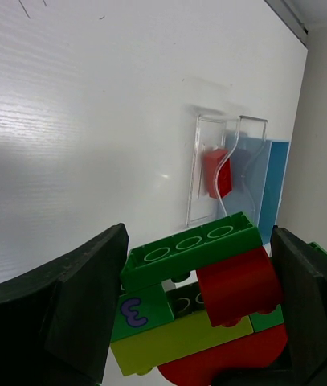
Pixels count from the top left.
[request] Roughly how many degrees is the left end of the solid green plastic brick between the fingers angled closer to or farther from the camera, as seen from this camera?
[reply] farther from the camera by 6 deg
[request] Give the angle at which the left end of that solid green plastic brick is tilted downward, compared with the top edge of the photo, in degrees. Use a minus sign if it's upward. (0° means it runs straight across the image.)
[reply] 20
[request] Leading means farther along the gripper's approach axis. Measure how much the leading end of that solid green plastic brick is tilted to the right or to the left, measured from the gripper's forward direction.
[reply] to the right by 74 deg
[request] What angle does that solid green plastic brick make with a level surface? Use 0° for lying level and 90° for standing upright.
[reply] 43 deg
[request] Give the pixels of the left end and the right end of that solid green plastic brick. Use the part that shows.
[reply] (120, 277) and (256, 227)
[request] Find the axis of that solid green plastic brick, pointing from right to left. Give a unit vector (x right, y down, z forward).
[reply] (-0.93, 0.34, 0.11)
